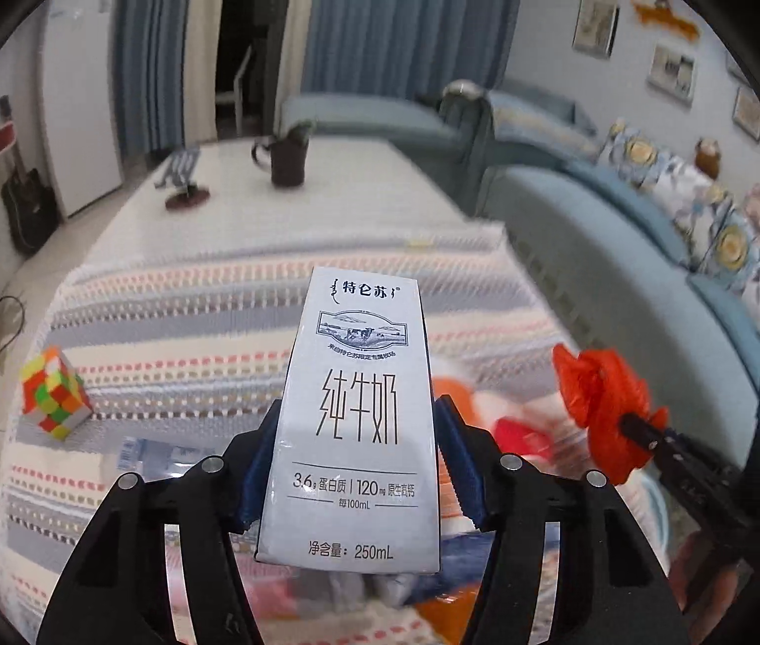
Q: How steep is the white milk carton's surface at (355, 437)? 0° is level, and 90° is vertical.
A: 1 degree.
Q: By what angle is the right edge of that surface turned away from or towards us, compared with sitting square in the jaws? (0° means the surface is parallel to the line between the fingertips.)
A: 7 degrees away.
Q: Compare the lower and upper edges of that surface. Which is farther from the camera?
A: Upper.
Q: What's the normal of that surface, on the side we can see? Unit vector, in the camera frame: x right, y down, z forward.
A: [0.18, -0.67, -0.72]
